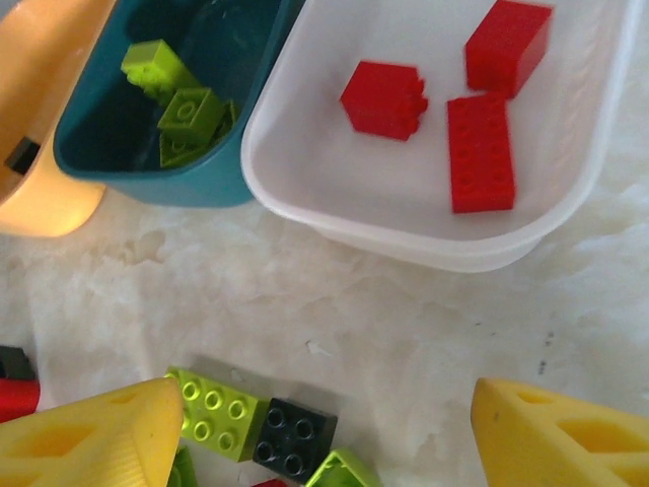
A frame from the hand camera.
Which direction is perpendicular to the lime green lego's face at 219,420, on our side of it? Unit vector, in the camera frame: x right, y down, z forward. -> [-0.33, -0.40, -0.86]
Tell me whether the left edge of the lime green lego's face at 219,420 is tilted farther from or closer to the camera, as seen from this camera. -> farther
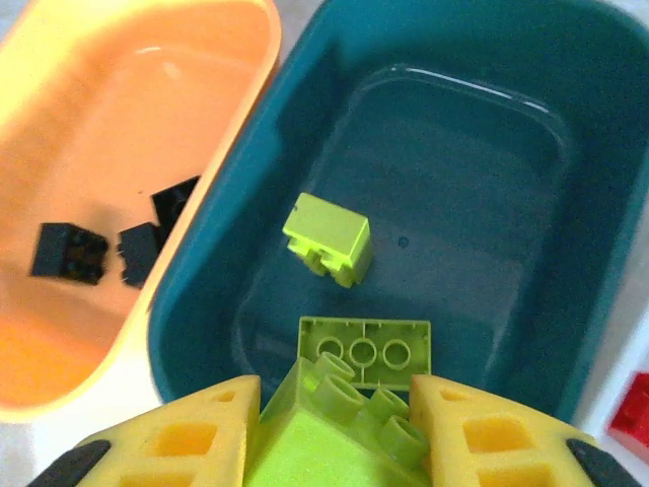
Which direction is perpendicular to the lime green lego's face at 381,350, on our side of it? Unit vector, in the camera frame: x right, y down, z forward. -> [-0.19, -0.24, -0.95]
